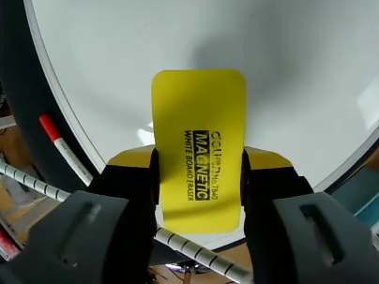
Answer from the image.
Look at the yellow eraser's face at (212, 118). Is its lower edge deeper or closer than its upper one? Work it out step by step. Normal (right, down, forward): x=-0.08, y=0.36, z=-0.93
Result: Deeper
